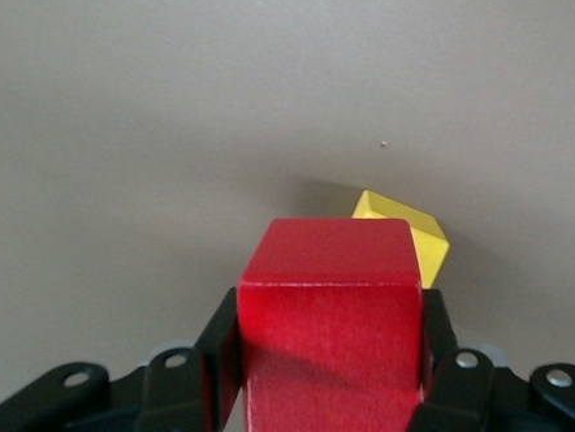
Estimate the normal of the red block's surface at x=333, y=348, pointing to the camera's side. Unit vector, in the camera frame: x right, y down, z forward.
x=-0.14, y=0.26, z=-0.96
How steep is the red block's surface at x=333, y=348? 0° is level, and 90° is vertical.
3°.
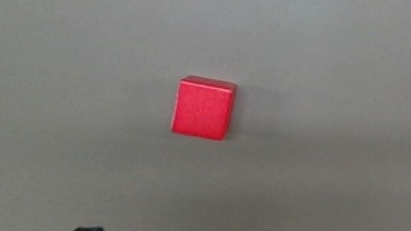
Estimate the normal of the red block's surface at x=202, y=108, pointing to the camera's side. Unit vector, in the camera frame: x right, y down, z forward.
x=-0.11, y=0.14, z=-0.98
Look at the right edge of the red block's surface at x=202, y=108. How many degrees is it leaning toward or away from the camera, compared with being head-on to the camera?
7° toward.
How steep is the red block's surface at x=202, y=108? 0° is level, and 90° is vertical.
2°.
